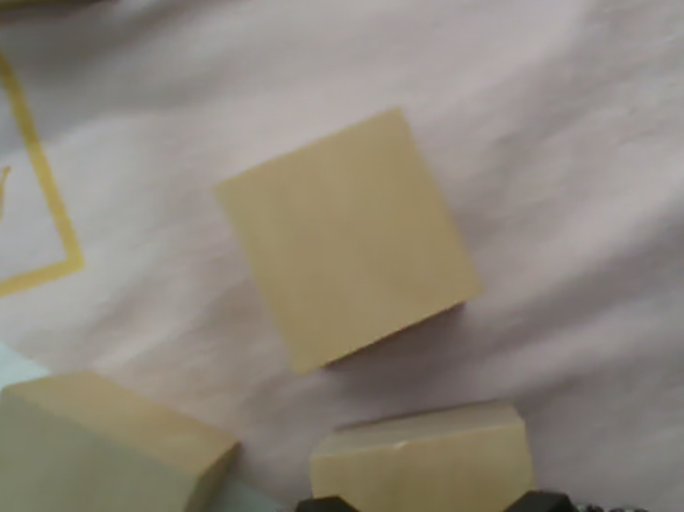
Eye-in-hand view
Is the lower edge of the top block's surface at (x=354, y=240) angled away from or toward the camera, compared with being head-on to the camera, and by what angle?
Toward the camera by 5 deg
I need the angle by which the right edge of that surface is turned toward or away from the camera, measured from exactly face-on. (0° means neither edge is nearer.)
Toward the camera by 3 deg
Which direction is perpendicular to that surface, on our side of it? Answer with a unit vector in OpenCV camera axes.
[-0.06, -0.07, -1.00]
